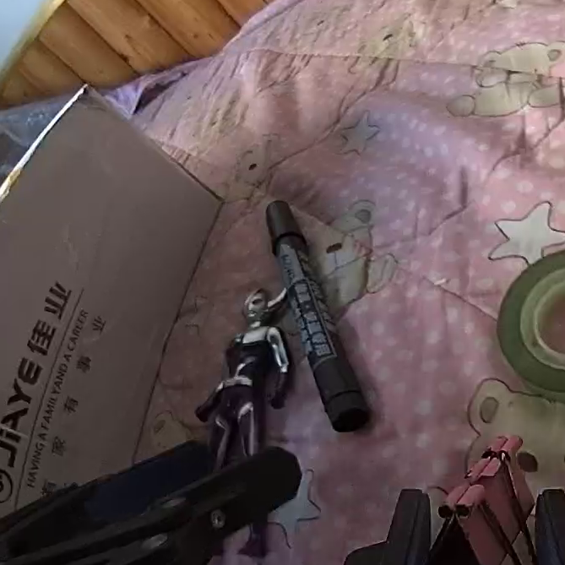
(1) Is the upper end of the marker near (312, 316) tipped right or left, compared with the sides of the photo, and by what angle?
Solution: 19 degrees left
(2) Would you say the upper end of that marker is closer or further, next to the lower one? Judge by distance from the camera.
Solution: further
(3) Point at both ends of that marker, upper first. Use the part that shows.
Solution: (276, 200) and (354, 430)
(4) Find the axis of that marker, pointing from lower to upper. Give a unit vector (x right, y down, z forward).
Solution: x=-0.19, y=-0.63, z=0.76
